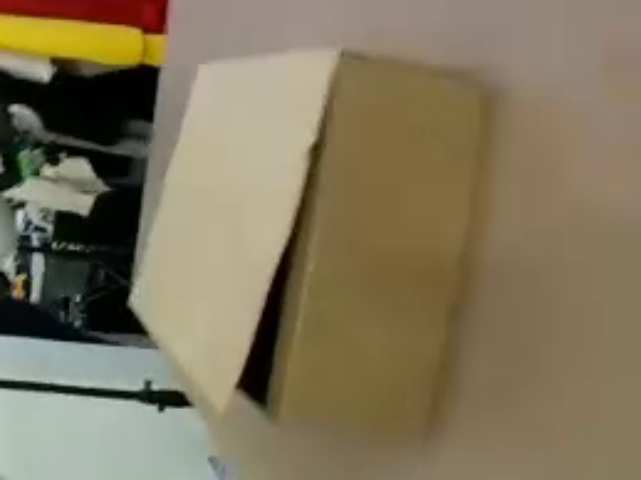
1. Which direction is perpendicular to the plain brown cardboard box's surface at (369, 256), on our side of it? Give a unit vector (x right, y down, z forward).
x=0.38, y=0.17, z=-0.91
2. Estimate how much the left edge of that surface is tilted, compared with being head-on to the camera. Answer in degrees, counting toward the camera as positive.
26
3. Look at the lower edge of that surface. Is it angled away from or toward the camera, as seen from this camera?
Away.
